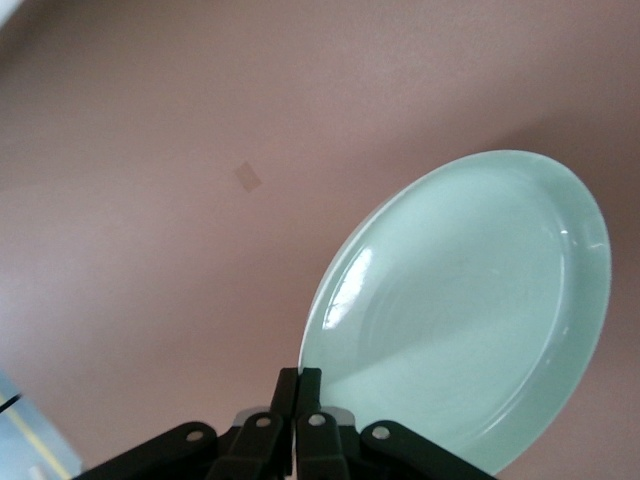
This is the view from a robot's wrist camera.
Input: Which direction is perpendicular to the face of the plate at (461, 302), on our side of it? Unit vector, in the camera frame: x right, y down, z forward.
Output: x=0.29, y=0.30, z=-0.91
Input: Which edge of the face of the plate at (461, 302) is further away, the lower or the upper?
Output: lower
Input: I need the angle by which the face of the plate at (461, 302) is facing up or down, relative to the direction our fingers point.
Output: down by 14°
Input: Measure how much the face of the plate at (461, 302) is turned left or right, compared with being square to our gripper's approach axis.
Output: right by 17°
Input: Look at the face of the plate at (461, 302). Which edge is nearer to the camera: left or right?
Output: left
